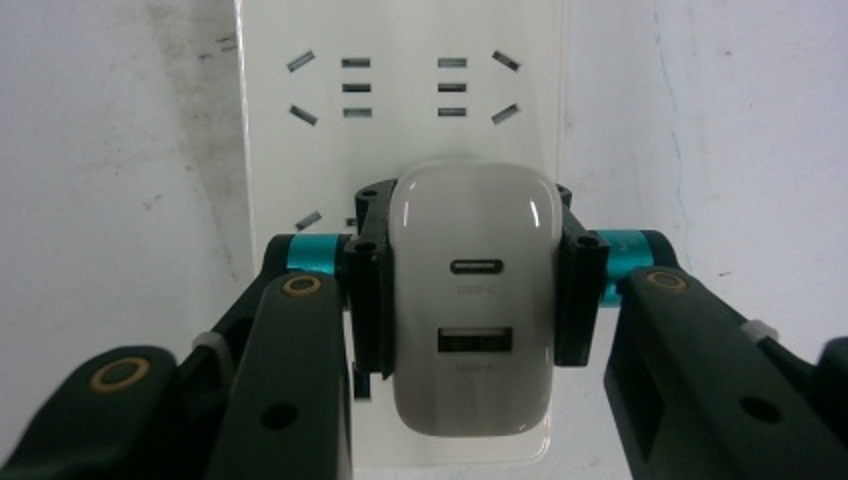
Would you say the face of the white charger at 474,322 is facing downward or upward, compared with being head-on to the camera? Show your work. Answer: Normal (right, down, forward): x=0.00, y=0.18, z=-0.98
Result: down
